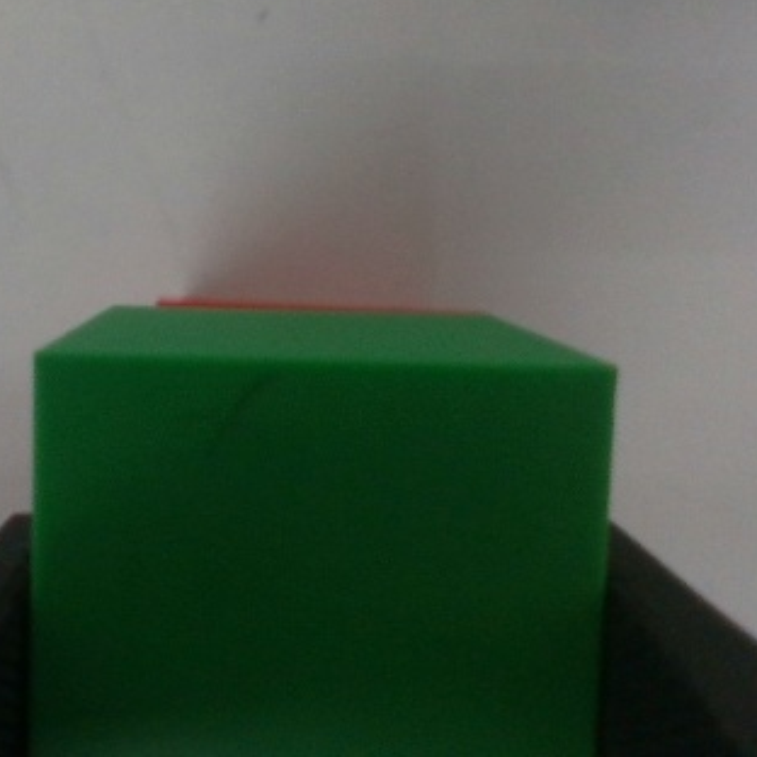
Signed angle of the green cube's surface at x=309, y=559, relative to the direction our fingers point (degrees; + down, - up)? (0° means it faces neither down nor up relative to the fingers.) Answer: -17
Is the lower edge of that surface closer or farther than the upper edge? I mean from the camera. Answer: farther
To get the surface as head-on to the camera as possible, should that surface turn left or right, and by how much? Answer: turn it left by 4°
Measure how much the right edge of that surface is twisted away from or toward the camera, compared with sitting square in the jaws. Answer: 0°
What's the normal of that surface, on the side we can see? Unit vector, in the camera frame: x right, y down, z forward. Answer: [0.13, 0.11, -0.99]
